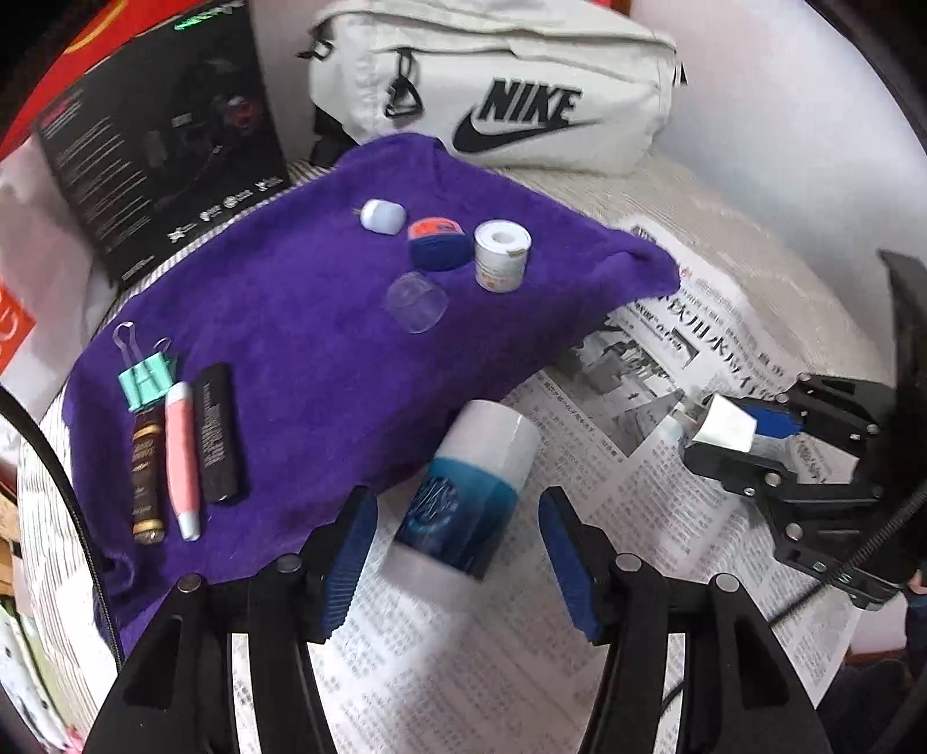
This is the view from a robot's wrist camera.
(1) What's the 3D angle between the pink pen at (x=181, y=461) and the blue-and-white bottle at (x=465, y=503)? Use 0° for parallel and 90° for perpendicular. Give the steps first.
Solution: Ends: lower (x=192, y=541); upper (x=178, y=381)
Axis, upper to lower (right, down, forward): x=0.41, y=0.80, z=-0.45
Other ends: upper (x=510, y=408); lower (x=417, y=596)
Other axis, lower to upper: x=0.43, y=-0.79, z=0.44
Result: 50 deg
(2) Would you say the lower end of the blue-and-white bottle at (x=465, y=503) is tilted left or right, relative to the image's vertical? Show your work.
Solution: Ends: lower (x=417, y=596); upper (x=510, y=408)
Result: left
